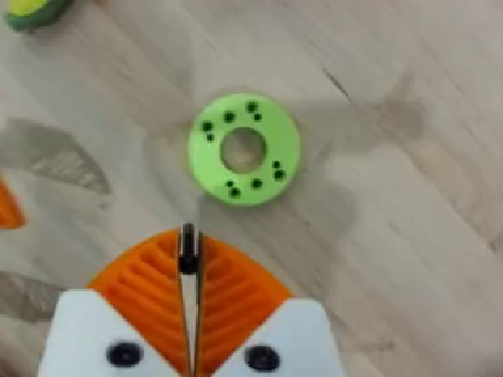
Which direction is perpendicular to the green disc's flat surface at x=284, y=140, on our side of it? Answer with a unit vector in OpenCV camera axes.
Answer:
(0.04, 0.17, -0.98)
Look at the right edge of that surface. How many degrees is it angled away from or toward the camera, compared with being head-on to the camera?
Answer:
away from the camera by 6 deg
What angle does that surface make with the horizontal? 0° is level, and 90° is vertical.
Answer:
2 deg
